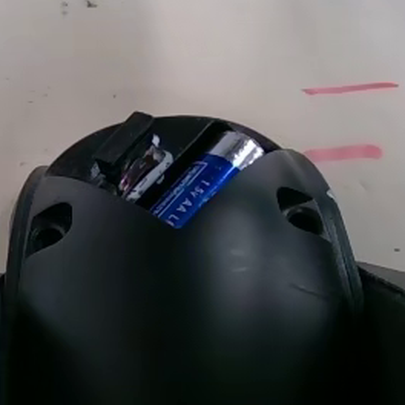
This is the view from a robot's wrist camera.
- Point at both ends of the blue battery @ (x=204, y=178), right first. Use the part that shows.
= (x=249, y=134) and (x=160, y=221)
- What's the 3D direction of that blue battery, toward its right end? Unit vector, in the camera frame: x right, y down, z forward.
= (0.53, -0.54, 0.65)
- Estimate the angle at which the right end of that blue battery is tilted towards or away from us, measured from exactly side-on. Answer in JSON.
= {"direction": "away", "degrees": 43}
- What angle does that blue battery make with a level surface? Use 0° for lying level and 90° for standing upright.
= 11°
